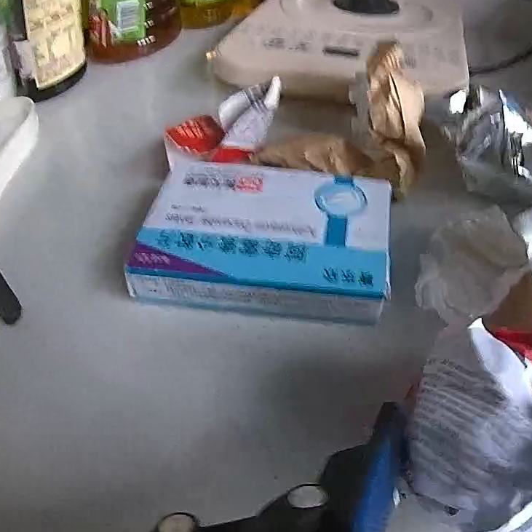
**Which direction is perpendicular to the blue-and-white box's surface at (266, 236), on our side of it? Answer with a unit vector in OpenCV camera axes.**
[-0.07, -0.61, -0.79]

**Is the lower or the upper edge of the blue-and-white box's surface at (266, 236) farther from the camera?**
The upper edge

